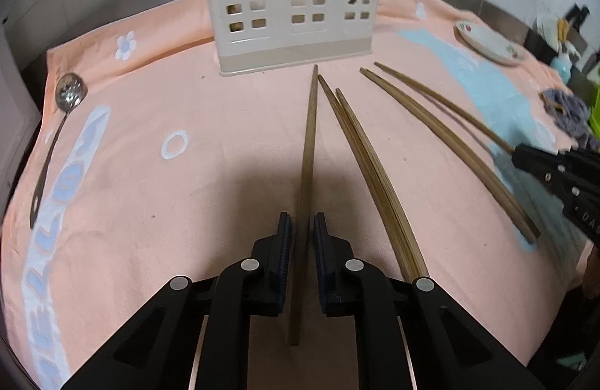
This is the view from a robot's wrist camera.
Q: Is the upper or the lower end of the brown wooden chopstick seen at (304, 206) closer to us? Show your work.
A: Ends: lower (292, 345); upper (315, 64)
Axis, upper to lower (right, down, forward): [-0.08, 0.86, -0.50]
Result: Lower.
